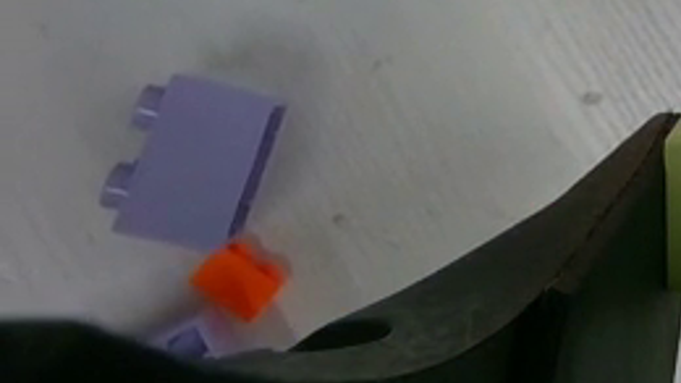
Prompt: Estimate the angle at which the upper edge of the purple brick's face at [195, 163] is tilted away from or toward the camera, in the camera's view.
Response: Toward the camera by 3°

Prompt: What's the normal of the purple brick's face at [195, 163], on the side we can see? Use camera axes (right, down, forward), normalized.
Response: (-0.05, 0.07, -1.00)

